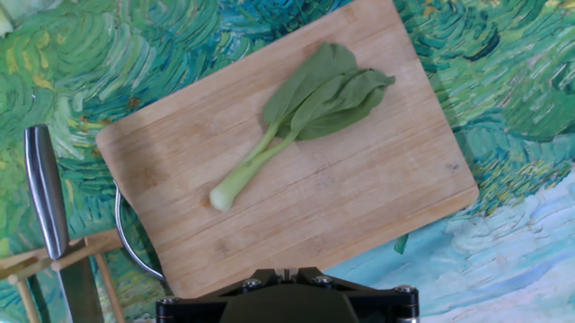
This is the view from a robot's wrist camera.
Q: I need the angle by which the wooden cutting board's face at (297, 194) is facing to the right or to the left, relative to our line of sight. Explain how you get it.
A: Normal (right, down, forward): [-0.04, 0.07, -1.00]
Result: 1 deg left
